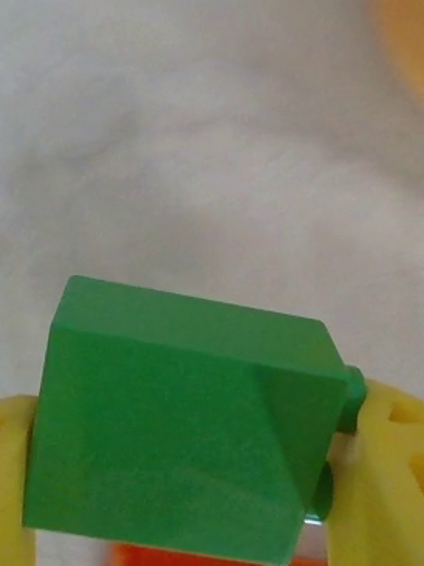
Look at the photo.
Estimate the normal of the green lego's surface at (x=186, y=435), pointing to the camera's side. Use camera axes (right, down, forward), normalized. x=0.08, y=0.39, z=-0.92
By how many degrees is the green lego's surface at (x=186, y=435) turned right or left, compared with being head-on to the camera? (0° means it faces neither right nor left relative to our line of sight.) Right by 3 deg.
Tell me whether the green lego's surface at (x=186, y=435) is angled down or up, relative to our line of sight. Down.
